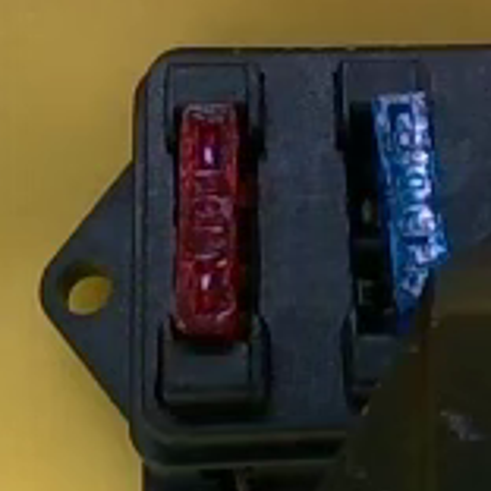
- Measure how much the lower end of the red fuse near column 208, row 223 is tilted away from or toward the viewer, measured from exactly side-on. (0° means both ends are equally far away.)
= Toward by 18 degrees
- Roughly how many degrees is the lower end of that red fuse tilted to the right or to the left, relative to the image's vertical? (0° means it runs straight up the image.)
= 0 degrees
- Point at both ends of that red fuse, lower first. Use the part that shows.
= column 207, row 342 and column 209, row 105
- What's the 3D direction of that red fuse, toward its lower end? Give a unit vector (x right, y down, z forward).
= x=0.01, y=0.96, z=-0.29
